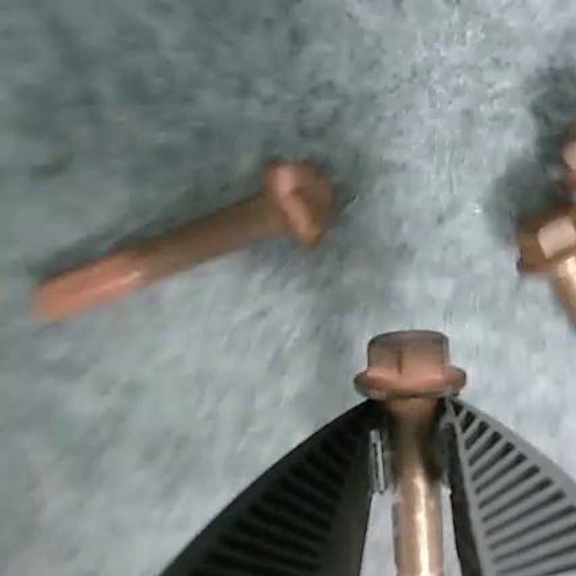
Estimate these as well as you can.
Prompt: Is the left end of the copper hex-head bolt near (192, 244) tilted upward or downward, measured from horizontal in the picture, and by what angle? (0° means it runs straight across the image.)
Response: 22° down.

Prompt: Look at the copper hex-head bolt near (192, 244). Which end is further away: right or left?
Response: Left.

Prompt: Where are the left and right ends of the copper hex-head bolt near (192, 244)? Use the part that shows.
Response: (33, 310) and (331, 187)

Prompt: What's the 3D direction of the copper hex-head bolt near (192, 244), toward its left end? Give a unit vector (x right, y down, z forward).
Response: x=-0.85, y=0.34, z=0.41

